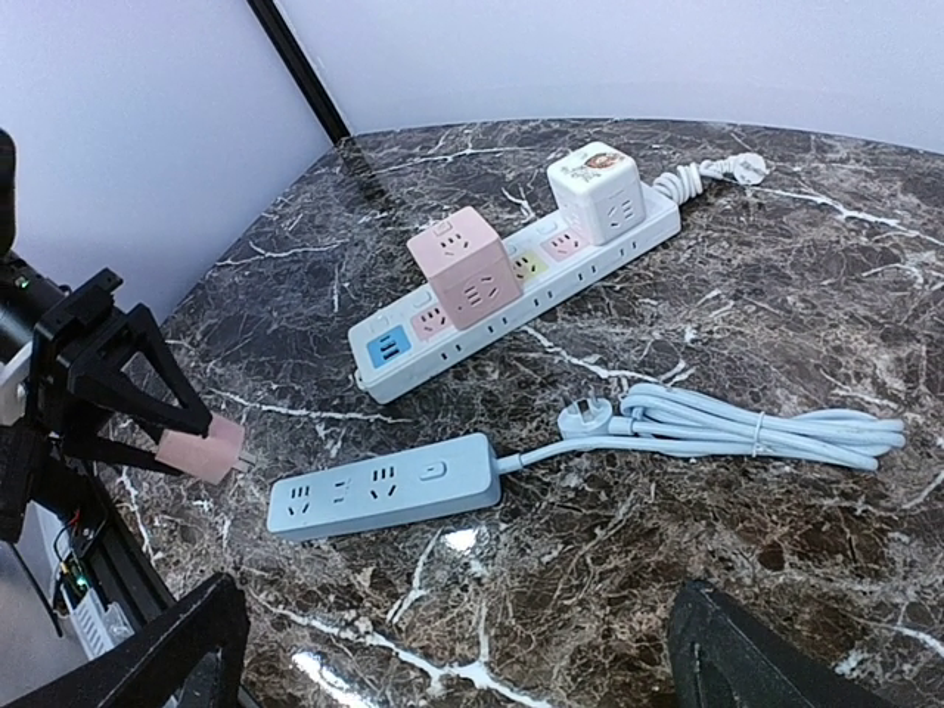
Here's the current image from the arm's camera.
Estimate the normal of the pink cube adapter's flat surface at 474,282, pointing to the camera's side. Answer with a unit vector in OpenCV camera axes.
[0.36, 0.61, -0.71]
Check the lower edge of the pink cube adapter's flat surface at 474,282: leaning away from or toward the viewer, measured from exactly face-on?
away from the viewer
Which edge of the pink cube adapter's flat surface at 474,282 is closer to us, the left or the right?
the left edge
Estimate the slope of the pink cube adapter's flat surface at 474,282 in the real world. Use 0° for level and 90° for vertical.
90 degrees
